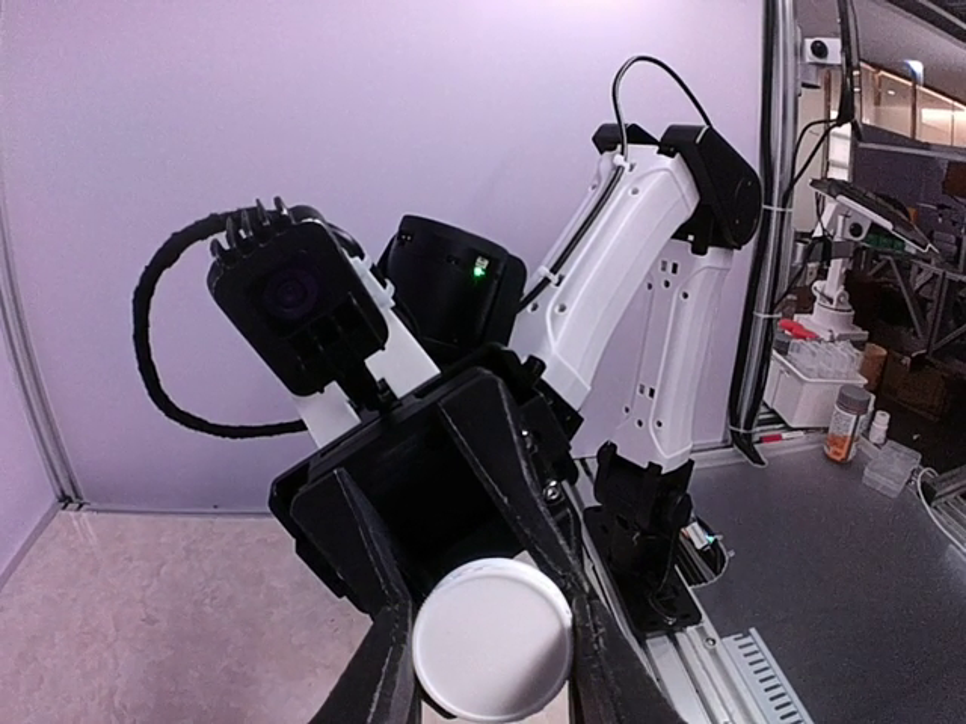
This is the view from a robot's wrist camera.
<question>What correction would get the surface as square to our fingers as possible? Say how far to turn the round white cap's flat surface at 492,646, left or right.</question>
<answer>Turn it 2° right</answer>
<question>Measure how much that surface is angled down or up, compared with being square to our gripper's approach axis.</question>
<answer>41° up</answer>
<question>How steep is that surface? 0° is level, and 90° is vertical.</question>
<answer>52°</answer>
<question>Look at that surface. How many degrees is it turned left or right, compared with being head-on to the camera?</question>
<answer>1° left</answer>
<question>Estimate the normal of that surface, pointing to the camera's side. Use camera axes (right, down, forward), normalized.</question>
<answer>x=-0.04, y=-0.26, z=-0.96</answer>
